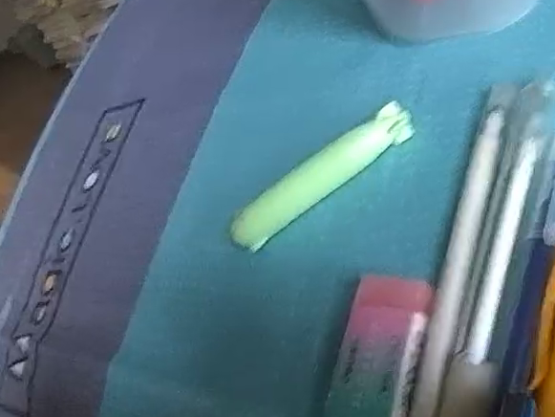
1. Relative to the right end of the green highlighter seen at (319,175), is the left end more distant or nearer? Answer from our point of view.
More distant.
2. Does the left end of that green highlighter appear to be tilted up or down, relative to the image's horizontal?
Down.
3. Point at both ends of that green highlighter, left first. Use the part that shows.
(233,241) and (408,113)
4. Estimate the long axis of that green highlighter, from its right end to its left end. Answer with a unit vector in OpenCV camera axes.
[-0.79, 0.57, 0.23]
